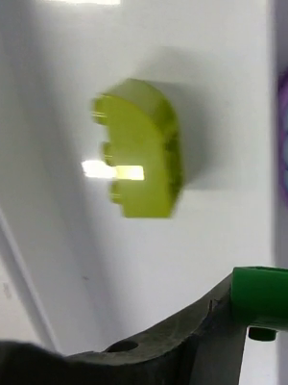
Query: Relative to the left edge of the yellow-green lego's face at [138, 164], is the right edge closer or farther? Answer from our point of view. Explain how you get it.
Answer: Normal (right, down, forward): x=-0.28, y=0.42, z=-0.87
Result: Closer
